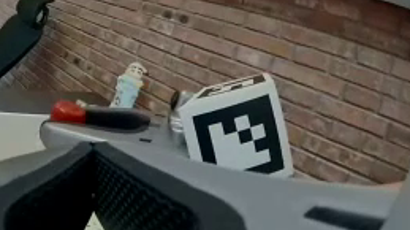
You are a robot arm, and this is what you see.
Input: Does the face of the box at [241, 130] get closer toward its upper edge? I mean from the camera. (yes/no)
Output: yes
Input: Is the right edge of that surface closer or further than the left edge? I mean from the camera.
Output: further
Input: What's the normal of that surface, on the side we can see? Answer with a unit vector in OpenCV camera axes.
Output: [0.11, 0.18, -0.98]
